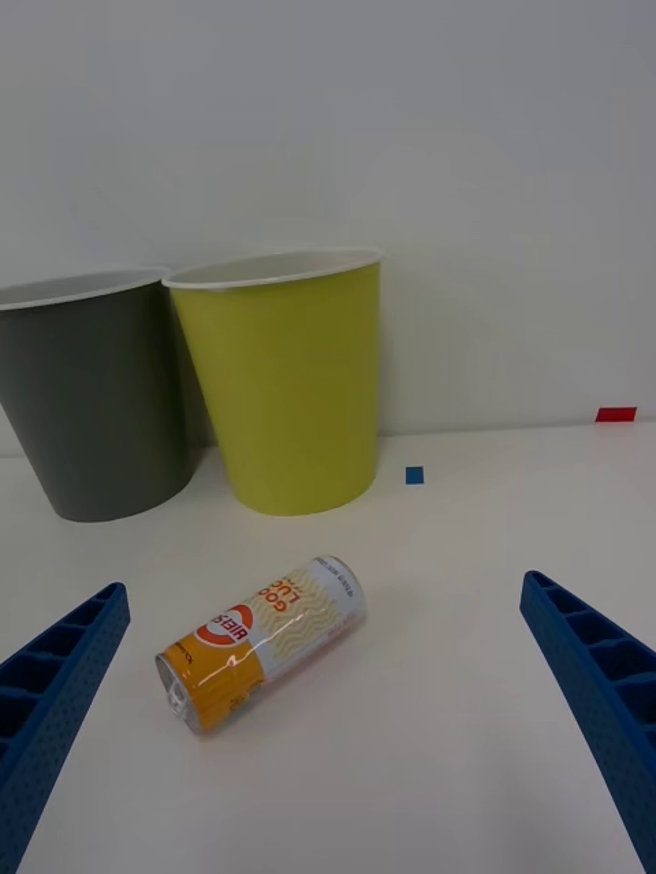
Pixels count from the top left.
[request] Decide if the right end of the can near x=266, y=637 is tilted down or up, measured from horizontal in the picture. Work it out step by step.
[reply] Ends: right x=354, y=576; left x=169, y=704
Result: up
